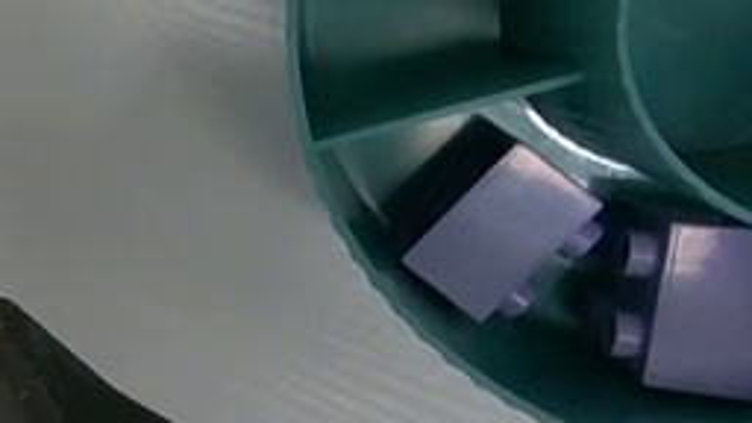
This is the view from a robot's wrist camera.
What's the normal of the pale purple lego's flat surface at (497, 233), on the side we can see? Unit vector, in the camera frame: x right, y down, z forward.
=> [0.05, 0.15, -0.99]
